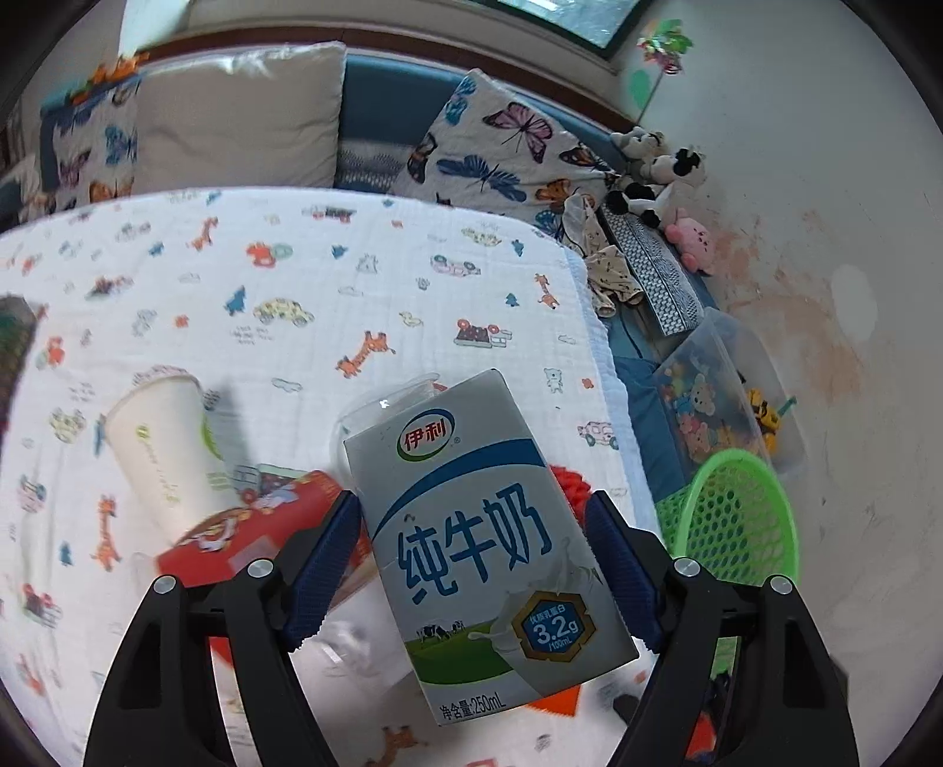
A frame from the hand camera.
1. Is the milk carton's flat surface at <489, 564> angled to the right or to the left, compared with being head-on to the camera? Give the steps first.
Normal (right, down, forward): [-0.23, -0.50, -0.83]
Result: Left
